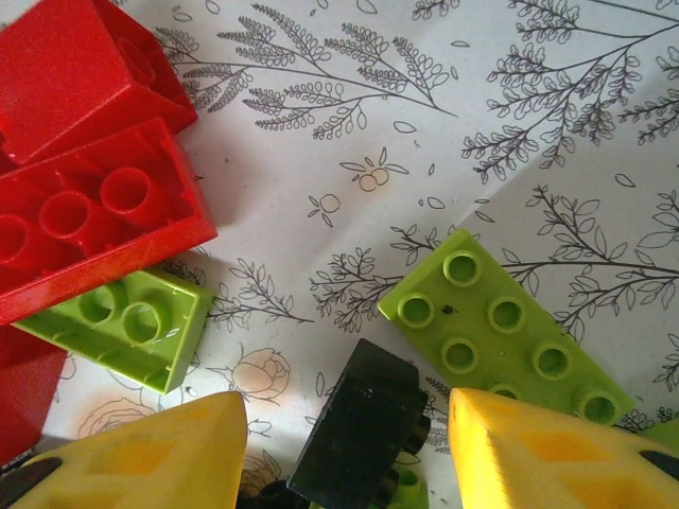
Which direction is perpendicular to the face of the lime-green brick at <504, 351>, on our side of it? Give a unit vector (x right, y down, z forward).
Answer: x=-0.19, y=0.02, z=-0.98
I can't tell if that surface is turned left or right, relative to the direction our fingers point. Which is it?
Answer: left
